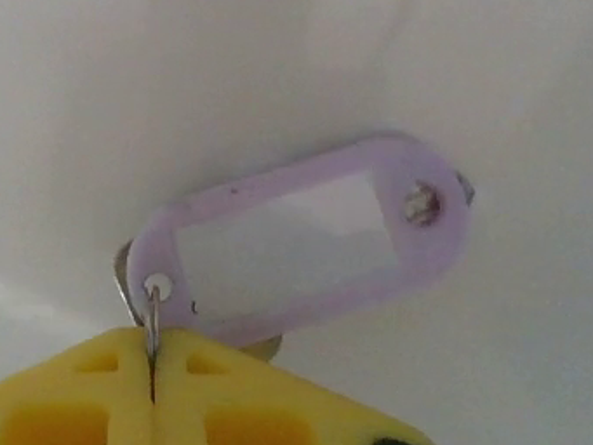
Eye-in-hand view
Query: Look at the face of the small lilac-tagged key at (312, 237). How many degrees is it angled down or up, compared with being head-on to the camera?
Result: Down by 23 degrees.
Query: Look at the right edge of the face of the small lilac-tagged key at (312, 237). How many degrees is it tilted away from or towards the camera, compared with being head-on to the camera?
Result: Away from the camera by 8 degrees.
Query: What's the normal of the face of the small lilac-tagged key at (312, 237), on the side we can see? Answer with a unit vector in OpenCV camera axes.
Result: x=0.11, y=0.37, z=-0.92
